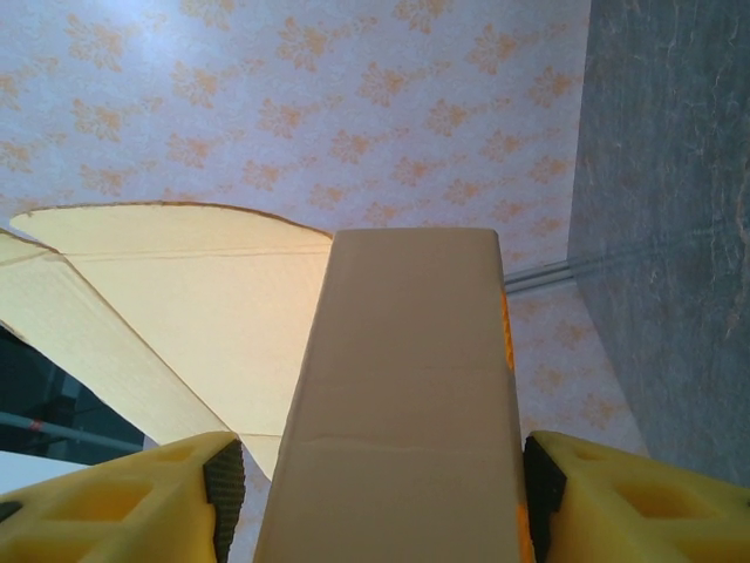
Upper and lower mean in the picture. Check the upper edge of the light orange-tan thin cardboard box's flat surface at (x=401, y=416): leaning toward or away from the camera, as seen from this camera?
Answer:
away from the camera
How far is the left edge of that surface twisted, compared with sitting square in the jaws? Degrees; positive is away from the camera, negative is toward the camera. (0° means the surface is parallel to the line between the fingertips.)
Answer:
7
